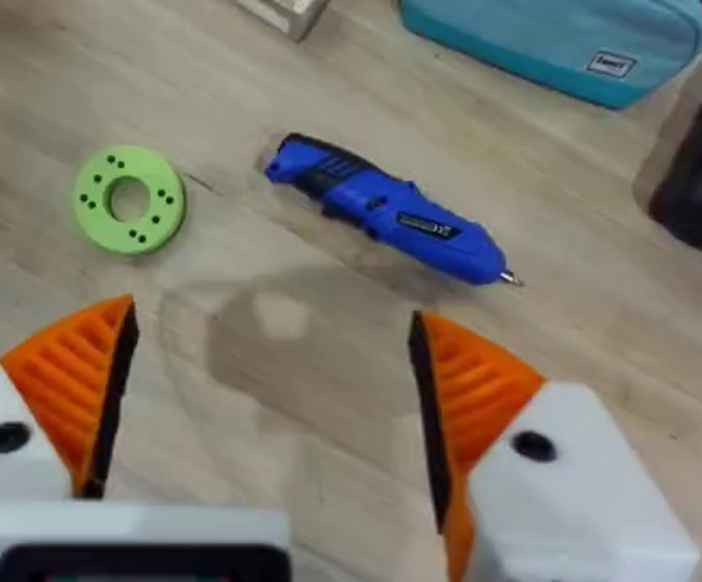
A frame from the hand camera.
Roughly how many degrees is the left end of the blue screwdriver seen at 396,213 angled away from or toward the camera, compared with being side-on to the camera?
6° toward.
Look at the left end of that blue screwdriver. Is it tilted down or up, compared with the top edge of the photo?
Up.
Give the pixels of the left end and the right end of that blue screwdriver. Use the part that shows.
278,146 and 522,284
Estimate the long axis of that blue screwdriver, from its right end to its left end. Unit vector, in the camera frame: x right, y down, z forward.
(-0.86, -0.50, -0.11)
